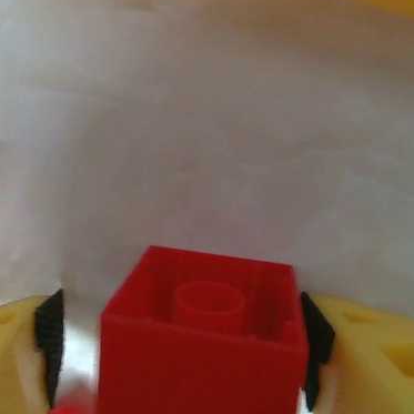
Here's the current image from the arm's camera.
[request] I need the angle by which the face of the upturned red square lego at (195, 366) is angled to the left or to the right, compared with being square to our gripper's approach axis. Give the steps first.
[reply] Normal (right, down, forward): (-0.11, 0.25, -0.96)
Fingers: (-0.06, -0.54, 0.84)
Result: 11° to the left
